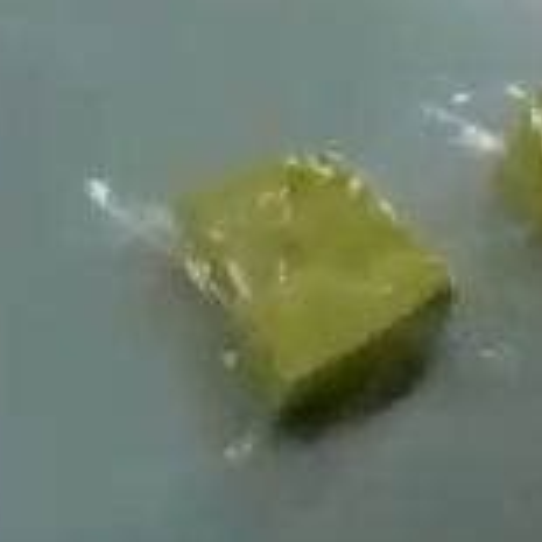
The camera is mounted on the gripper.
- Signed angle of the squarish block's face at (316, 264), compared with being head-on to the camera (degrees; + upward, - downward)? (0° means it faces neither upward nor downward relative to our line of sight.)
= 31
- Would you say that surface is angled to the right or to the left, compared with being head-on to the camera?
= To the right.
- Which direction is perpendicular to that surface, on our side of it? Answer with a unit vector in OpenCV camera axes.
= (0.16, -0.49, -0.86)
